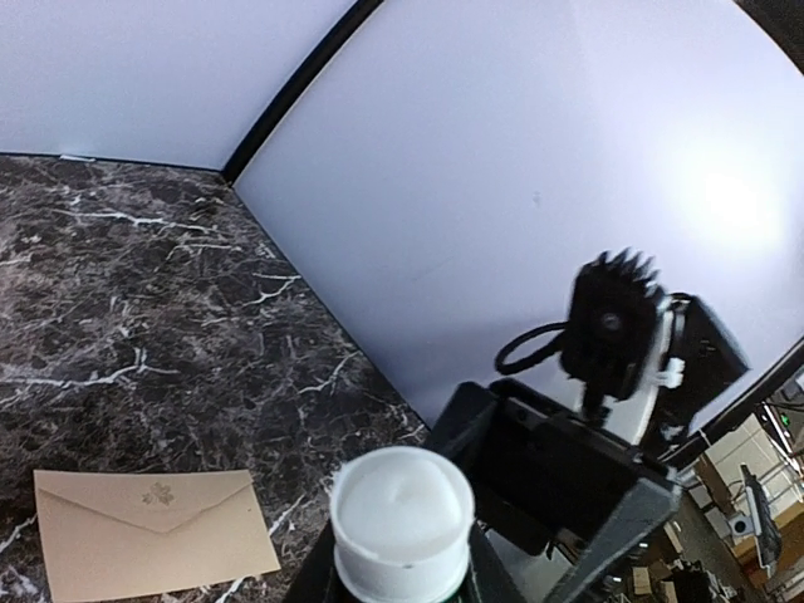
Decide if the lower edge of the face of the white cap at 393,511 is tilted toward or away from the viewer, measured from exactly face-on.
Toward

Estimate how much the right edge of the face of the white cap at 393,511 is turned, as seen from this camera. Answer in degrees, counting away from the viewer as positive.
0

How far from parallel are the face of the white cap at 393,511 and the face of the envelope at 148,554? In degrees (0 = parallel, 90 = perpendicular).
45°

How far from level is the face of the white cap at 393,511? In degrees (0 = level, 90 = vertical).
45°

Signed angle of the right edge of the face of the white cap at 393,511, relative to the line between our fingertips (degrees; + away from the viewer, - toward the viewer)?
1

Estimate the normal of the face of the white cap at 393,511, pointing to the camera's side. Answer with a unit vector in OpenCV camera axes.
x=0.01, y=-0.67, z=-0.74

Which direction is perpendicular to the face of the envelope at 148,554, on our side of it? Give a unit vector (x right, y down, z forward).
x=0.68, y=-0.62, z=-0.39

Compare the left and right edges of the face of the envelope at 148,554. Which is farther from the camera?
Right

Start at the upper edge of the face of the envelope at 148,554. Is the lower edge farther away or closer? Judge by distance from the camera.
Closer

